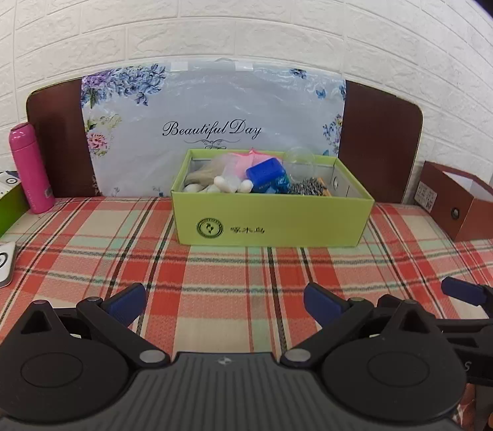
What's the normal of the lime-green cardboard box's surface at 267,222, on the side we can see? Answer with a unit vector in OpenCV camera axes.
x=0.05, y=0.59, z=-0.80
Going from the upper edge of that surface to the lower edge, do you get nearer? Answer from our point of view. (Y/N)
N
